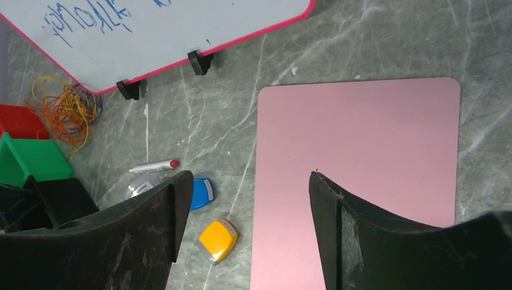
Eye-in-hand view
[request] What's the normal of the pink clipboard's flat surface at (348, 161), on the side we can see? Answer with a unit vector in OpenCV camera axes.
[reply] x=-0.45, y=-0.01, z=-0.89
